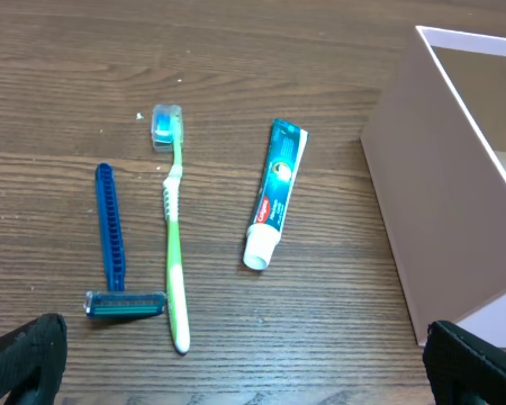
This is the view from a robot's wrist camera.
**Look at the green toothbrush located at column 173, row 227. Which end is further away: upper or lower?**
upper

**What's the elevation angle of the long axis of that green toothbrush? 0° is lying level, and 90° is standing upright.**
0 degrees

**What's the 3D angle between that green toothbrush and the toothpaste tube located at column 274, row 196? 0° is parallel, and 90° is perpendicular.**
23 degrees

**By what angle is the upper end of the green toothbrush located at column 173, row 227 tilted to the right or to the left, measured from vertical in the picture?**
left by 2 degrees

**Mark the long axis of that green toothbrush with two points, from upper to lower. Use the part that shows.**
column 169, row 105 and column 178, row 354

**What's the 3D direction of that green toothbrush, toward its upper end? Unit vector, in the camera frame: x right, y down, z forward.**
[-0.16, -0.80, 0.58]

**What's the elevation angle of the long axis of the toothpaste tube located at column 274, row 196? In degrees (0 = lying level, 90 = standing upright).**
3 degrees

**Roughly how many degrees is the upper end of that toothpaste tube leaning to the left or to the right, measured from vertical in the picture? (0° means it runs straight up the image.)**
right by 14 degrees

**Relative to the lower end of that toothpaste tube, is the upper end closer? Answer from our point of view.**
no

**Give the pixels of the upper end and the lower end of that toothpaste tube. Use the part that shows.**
column 292, row 122 and column 255, row 269

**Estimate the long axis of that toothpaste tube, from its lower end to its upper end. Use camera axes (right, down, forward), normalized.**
[0.22, -0.72, 0.66]

